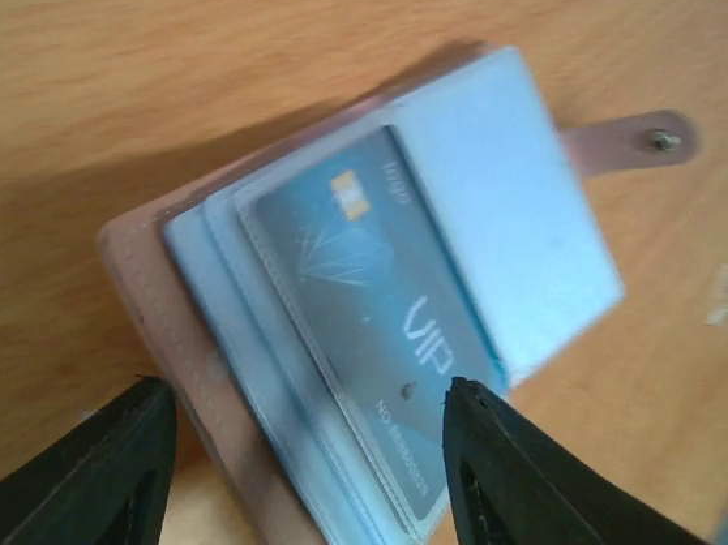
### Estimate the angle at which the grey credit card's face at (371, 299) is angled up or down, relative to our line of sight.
4 deg up

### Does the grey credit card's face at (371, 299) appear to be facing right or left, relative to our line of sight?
right

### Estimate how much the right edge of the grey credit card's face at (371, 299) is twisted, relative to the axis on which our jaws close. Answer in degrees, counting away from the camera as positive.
34

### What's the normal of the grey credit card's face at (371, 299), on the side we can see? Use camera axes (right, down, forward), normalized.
x=0.64, y=-0.09, z=-0.76

